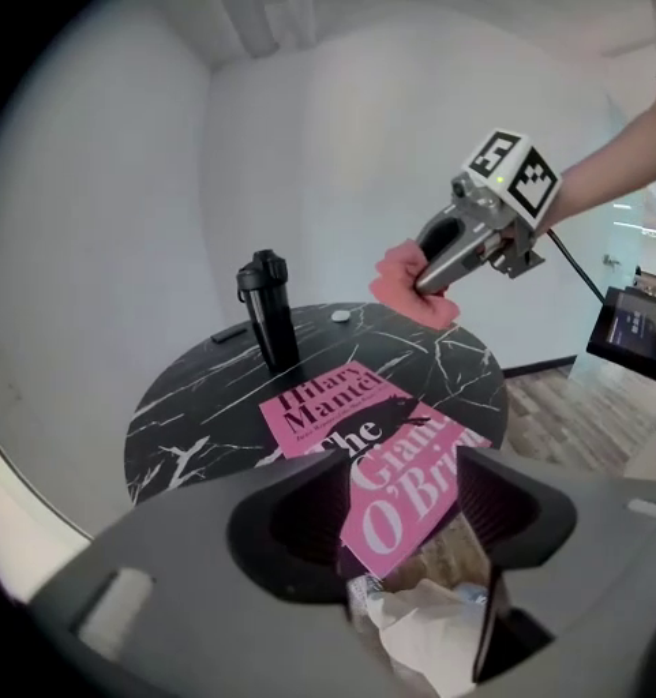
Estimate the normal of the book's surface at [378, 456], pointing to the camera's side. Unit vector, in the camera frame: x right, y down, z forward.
(-0.17, -0.88, -0.44)
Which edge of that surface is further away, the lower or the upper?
the upper edge
